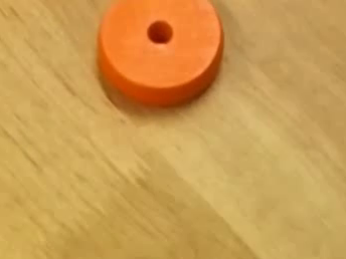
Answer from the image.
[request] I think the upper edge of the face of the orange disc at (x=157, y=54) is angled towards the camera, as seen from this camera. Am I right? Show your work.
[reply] Normal (right, down, forward): (0.02, -0.45, -0.89)
Result: Nope.
